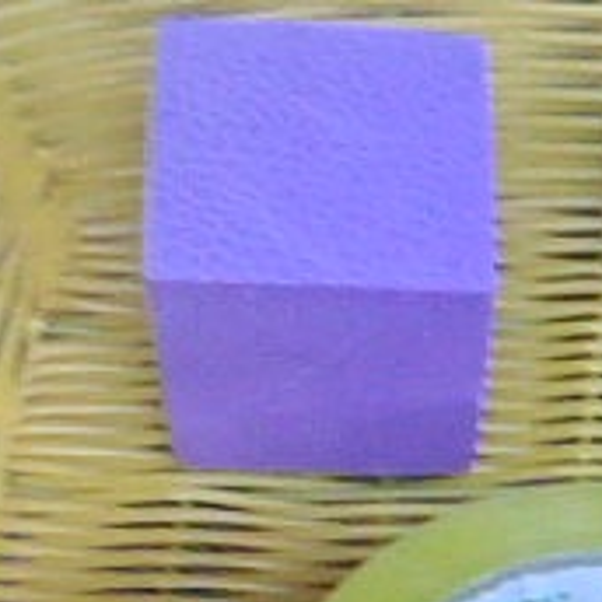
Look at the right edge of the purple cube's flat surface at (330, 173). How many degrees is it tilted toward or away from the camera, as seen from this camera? Toward the camera by 1 deg
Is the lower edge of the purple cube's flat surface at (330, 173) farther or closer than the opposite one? Closer
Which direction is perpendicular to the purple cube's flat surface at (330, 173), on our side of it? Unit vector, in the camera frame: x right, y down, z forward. (-0.03, -0.64, -0.77)
